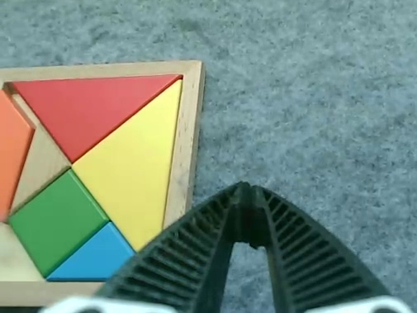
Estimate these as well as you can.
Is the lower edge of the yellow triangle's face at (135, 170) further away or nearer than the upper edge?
nearer

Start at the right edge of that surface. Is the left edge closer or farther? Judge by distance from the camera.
farther

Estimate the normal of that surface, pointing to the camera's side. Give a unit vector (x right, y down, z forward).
[-0.23, -0.35, -0.91]

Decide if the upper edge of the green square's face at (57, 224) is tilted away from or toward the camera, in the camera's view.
away

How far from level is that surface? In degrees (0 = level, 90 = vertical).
2°

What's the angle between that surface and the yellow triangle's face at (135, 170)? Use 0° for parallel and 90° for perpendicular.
0°

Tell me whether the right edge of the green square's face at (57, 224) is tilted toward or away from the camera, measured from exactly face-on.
toward

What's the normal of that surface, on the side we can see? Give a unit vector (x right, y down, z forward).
[-0.22, -0.35, -0.91]

